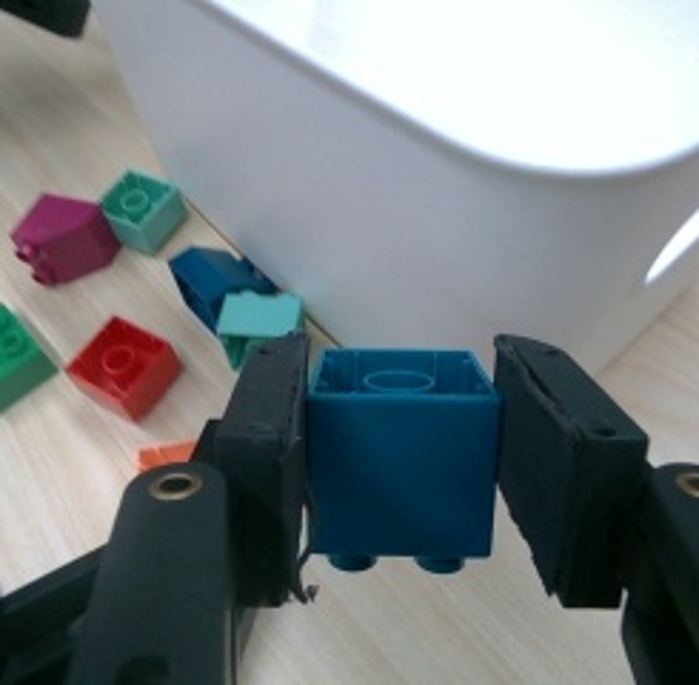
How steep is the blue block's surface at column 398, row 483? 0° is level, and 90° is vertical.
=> 45°.
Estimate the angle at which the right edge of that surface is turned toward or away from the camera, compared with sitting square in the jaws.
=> Toward by 2°.
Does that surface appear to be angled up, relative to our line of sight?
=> No.
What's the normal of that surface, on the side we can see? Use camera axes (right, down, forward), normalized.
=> [-0.02, 0.20, -0.98]
